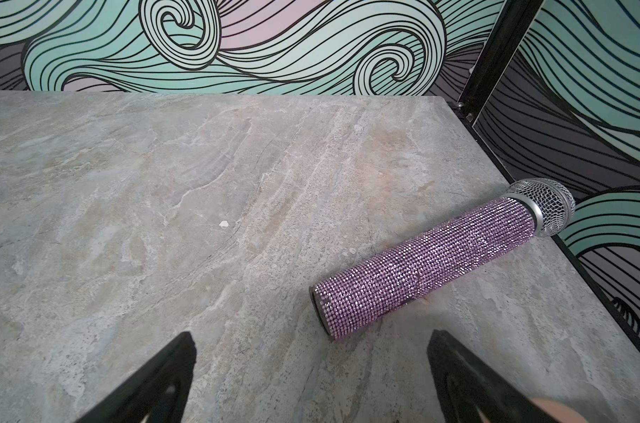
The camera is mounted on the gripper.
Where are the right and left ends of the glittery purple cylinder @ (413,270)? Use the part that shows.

(526,208) and (321,320)

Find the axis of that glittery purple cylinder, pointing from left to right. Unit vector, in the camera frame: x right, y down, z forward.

x=0.89, y=-0.35, z=0.28

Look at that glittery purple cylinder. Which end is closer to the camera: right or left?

The left end.

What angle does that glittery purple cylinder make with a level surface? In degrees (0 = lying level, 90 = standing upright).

4°.

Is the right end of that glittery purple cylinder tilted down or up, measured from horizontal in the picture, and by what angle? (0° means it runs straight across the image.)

Up by 29°.

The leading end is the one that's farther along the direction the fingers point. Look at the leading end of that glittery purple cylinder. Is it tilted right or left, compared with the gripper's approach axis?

Right.

